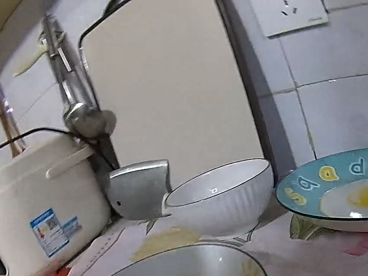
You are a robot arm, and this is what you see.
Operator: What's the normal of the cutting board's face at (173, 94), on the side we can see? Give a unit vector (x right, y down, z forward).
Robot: [-0.58, 0.17, -0.80]
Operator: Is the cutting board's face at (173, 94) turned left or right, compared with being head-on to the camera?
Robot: Left
